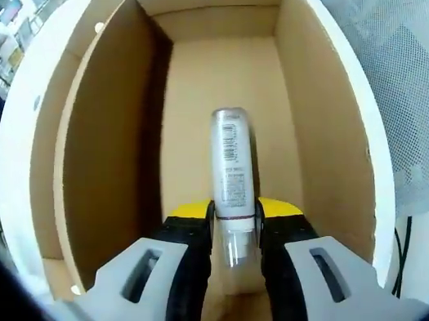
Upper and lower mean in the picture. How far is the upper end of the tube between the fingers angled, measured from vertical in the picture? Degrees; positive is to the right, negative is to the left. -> -5
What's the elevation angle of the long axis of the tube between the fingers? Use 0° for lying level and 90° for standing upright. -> 3 deg
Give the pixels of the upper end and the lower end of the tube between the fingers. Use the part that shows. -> (227, 108) and (241, 266)
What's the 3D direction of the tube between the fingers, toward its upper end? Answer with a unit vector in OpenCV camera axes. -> [-0.06, -0.99, 0.08]
